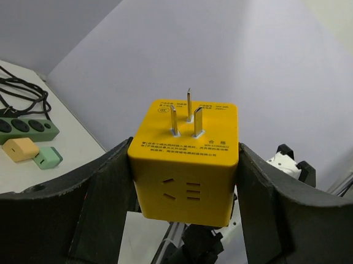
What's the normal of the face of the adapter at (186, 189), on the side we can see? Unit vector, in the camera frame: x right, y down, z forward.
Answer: (-0.18, 0.64, -0.75)
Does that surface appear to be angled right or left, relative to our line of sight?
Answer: Left
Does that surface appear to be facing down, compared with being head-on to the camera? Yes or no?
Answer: Yes
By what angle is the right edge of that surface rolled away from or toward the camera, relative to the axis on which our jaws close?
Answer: Toward the camera by 6°
